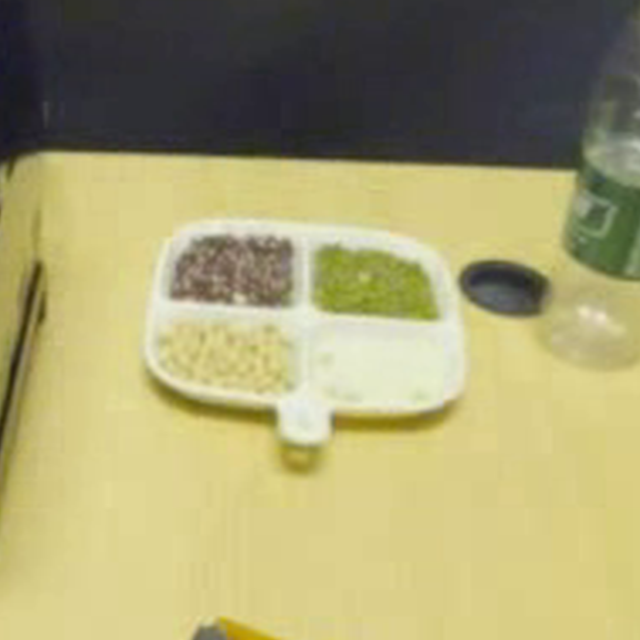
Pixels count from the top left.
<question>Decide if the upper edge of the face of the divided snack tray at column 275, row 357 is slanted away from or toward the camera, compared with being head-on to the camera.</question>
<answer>away from the camera</answer>
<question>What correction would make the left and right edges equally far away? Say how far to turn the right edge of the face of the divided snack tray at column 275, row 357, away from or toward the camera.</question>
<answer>turn it toward the camera by 7°</answer>
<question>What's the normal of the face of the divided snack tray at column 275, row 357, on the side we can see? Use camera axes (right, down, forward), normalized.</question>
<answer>[0.10, -0.76, -0.64]</answer>
